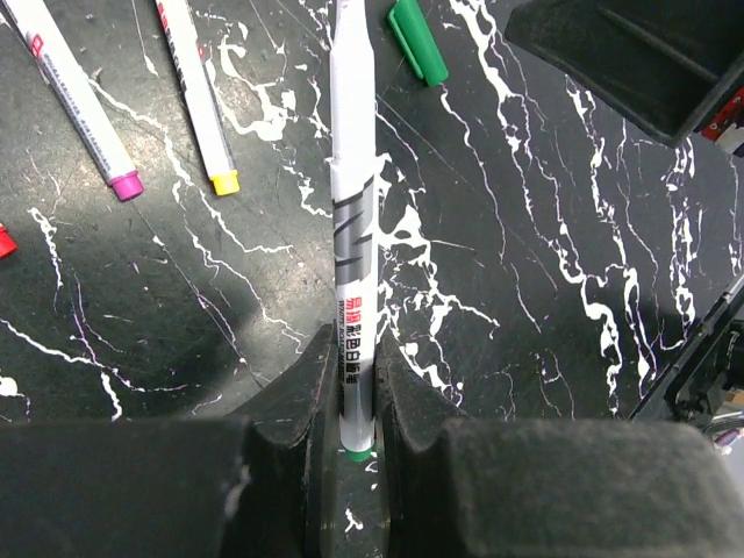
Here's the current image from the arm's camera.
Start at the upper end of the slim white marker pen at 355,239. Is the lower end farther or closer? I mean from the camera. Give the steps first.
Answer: Ends: lower 360,459; upper 351,0
Axis, upper to lower (right, down, forward): (0.00, 0.83, 0.55)
Result: Farther.
